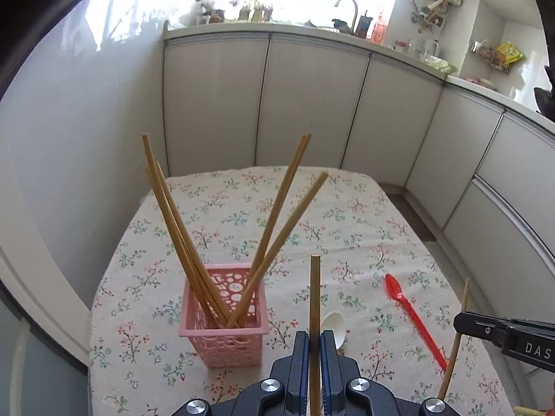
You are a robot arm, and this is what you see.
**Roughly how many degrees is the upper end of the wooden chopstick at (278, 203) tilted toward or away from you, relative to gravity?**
away from me by 24 degrees

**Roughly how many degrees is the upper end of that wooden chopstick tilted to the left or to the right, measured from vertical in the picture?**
to the right by 21 degrees

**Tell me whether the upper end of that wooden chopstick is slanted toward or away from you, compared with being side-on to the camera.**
toward me

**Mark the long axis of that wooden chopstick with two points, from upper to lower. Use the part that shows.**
(307, 133) and (253, 275)

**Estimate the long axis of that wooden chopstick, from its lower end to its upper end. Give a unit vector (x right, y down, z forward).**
[0.34, -0.92, -0.18]

